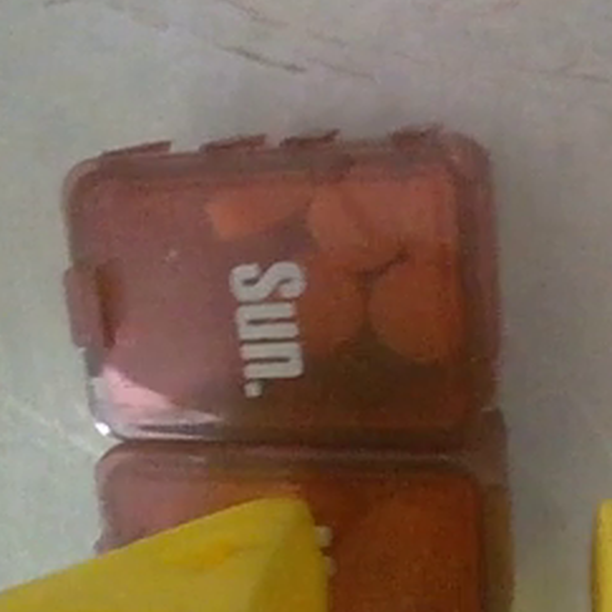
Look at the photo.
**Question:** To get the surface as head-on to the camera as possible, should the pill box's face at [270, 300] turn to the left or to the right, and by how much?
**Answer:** Turn it to the right by 21 degrees.

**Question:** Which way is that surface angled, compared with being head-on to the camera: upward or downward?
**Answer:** Downward.

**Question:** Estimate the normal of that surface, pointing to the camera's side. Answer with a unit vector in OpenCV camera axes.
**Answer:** x=-0.31, y=0.27, z=-0.91

